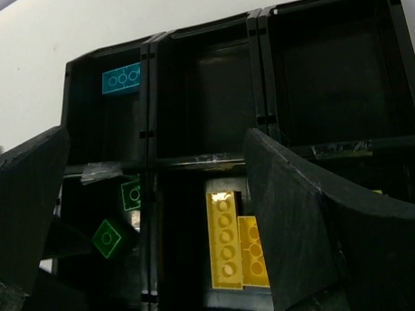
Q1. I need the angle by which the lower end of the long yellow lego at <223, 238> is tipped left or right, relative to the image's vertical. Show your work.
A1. Ends: lower <228, 289>; upper <219, 192>
Result: 5 degrees right.

